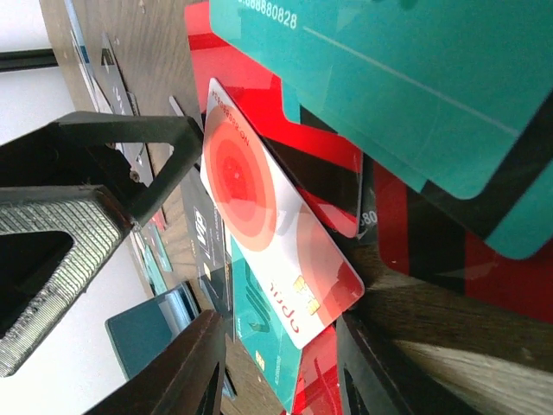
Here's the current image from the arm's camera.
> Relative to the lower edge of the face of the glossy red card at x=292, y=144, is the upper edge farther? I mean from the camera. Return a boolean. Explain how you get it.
Normal (right, down, forward): x=-0.83, y=0.35, z=-0.43
Result: False
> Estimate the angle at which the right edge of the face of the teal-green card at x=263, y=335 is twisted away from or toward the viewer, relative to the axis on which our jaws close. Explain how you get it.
Normal (right, down, forward): x=-0.83, y=0.31, z=-0.46
Line between the fingertips: x=1.00, y=0.00, z=-0.01
Result: 56° toward.
